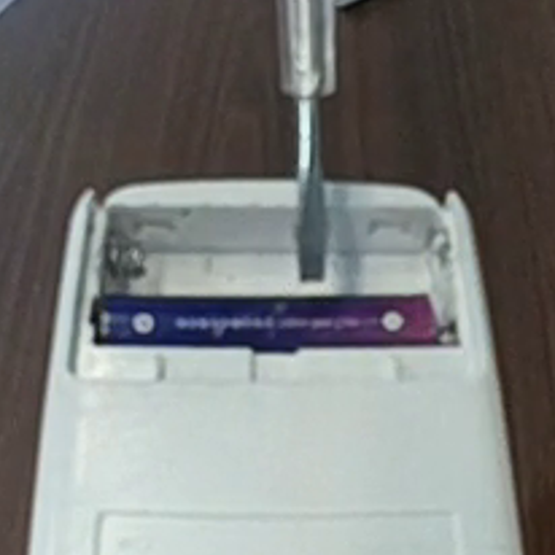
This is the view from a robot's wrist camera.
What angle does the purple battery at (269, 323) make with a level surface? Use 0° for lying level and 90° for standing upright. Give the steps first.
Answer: Ends: right (445, 318); left (92, 324)
Axis, left to right (right, down, forward): (1.00, -0.01, 0.06)
Up: (-0.68, -0.46, -0.58)
Result: 44 degrees
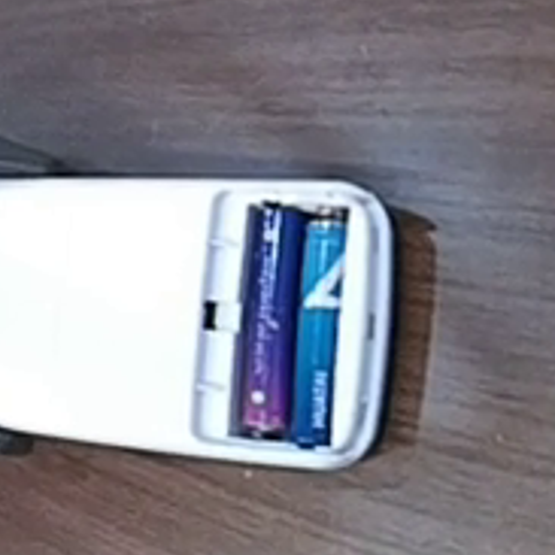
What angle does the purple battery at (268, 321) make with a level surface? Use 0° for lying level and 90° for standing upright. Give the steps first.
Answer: Ends: upper (280, 205); lower (259, 438)
Axis, lower to upper (right, down, forward): (0.11, -0.99, 0.13)
Up: (-0.59, -0.21, -0.78)
Result: 3 degrees
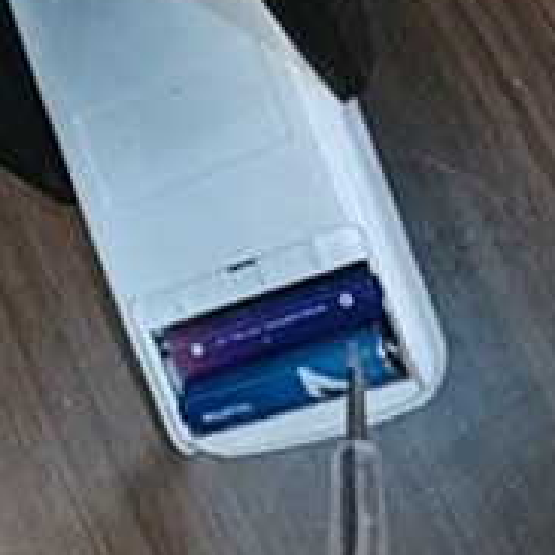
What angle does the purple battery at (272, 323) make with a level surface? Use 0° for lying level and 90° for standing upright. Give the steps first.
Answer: Ends: left (166, 359); right (378, 287)
Axis, right to left (right, down, forward): (-0.86, 0.31, 0.41)
Up: (0.12, -0.07, -0.99)
Result: 32 degrees
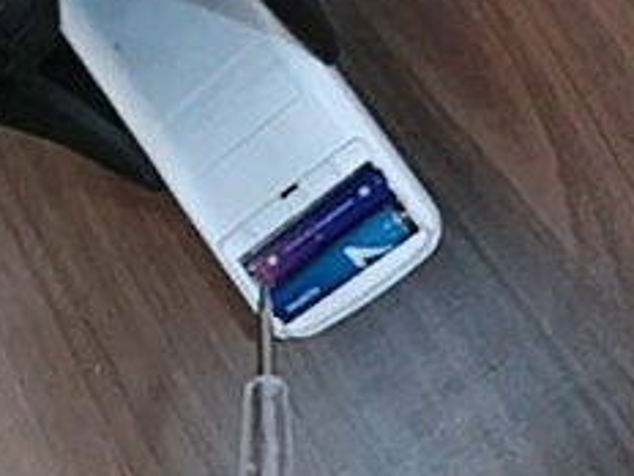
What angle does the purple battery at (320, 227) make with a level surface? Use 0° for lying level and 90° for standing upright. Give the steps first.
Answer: Ends: left (256, 278); right (383, 176)
Axis, right to left (right, down, forward): (-0.75, 0.60, 0.27)
Up: (0.09, -0.20, -0.98)
Result: 27 degrees
